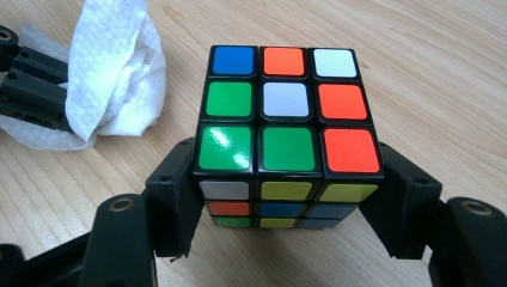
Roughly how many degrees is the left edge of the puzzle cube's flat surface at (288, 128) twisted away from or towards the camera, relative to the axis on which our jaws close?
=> 0 degrees
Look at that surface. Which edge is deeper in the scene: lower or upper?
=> upper
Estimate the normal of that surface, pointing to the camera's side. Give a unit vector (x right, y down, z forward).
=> (0.01, -0.48, -0.88)
